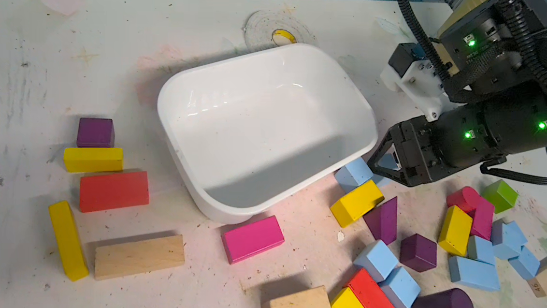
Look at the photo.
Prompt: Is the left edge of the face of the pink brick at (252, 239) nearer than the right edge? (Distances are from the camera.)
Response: yes

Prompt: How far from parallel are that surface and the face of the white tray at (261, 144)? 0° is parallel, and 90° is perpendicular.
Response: 3°

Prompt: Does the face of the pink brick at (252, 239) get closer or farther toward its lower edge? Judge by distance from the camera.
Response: closer

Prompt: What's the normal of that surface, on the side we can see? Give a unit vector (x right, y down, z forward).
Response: x=0.28, y=-0.45, z=-0.85

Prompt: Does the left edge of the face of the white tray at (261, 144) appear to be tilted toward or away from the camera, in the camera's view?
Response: toward

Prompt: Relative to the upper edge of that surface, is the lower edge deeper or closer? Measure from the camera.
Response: closer

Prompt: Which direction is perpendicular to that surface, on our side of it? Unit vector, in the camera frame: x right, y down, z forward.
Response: x=0.31, y=-0.47, z=-0.83

